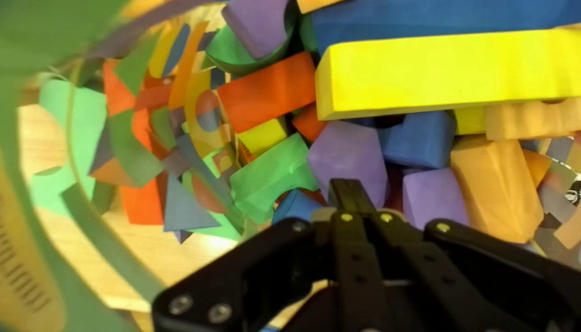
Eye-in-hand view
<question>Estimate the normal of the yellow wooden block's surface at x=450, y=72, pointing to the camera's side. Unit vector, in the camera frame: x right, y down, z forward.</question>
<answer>(0.01, -0.01, -1.00)</answer>
